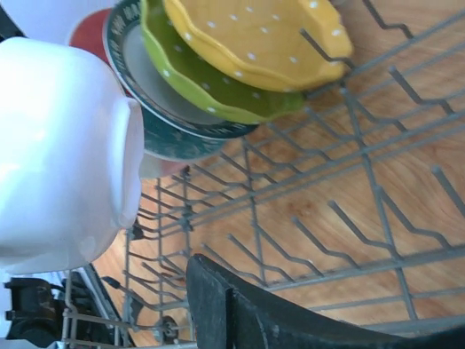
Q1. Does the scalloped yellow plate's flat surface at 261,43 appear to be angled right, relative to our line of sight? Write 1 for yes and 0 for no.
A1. 1

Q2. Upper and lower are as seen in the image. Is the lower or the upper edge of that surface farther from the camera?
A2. The upper edge.

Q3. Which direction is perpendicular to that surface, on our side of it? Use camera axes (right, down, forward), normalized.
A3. [0.54, -0.53, -0.66]

